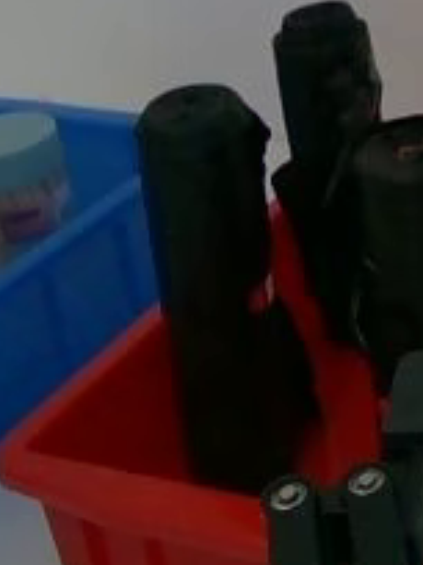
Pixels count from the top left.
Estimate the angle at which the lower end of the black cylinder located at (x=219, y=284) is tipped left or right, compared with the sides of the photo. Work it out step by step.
Ends: lower (x=256, y=491); upper (x=185, y=86)
Result: Right by 10°.
